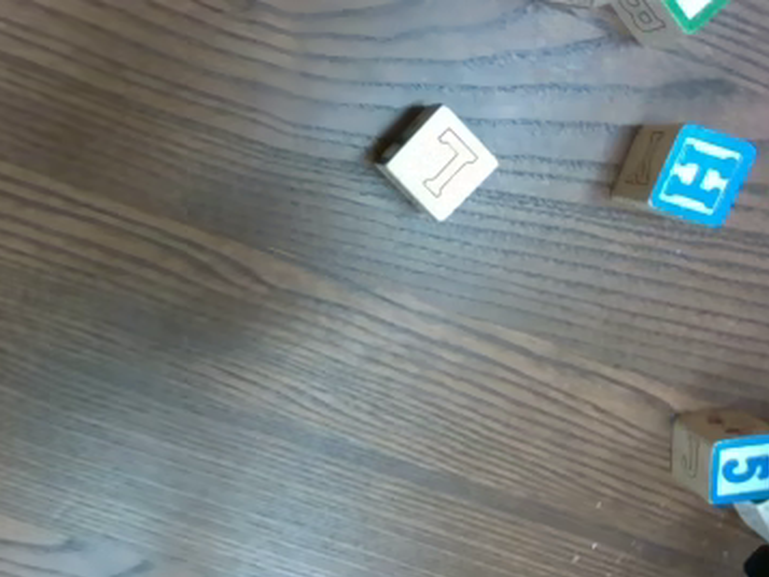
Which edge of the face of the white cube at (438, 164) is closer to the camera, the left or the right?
the left edge

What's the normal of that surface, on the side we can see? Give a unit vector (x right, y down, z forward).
(0.15, 0.20, -0.97)

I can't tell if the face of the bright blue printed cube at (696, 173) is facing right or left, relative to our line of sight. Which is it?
right

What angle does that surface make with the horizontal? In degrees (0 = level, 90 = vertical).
2 degrees

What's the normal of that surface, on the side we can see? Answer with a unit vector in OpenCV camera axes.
(0.13, 0.22, -0.97)

